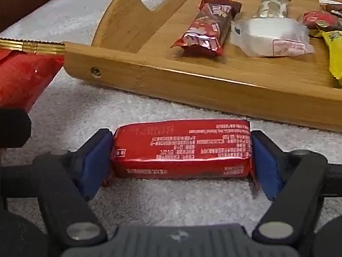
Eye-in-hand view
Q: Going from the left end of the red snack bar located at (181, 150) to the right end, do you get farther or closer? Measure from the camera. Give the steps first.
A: Ends: right (251, 147); left (111, 150)
Axis, left to right (right, down, forward): x=0.98, y=-0.03, z=-0.17
Result: closer
